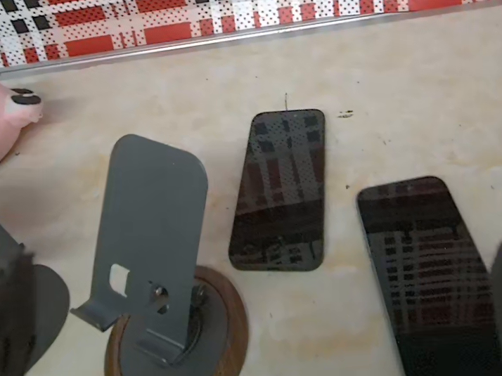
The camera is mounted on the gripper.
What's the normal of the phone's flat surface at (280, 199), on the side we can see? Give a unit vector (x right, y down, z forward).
x=-0.18, y=-0.62, z=-0.76

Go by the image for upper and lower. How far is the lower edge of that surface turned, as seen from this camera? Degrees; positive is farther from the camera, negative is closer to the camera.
-37

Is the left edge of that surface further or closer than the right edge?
Further

